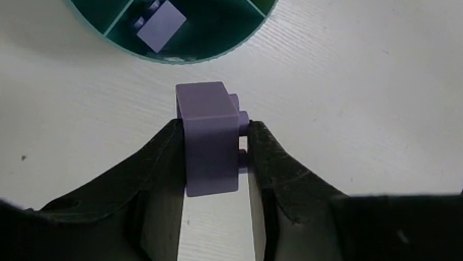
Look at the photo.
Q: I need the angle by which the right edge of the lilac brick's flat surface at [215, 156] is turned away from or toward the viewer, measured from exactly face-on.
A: 13 degrees away from the viewer
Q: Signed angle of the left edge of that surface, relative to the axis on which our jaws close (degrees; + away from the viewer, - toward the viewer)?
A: -14
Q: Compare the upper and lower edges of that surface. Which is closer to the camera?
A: the upper edge
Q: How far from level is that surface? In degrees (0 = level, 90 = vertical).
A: 13 degrees
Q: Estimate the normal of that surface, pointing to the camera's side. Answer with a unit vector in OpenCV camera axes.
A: (0.24, 0.39, -0.89)
